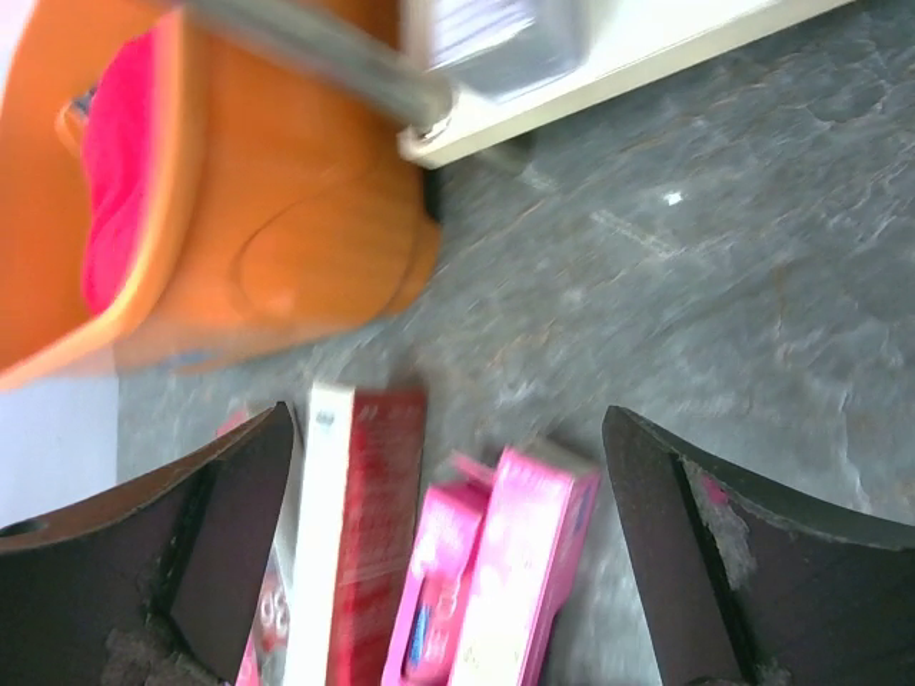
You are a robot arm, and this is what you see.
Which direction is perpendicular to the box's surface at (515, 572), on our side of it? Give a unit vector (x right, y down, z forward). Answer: [-0.65, -0.07, -0.76]
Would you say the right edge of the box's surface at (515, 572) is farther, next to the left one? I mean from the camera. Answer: no
